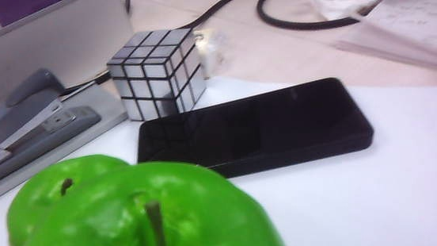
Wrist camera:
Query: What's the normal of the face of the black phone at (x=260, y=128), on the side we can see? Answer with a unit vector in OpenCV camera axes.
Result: (-0.18, -0.78, -0.60)
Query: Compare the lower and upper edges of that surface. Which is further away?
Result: the upper edge
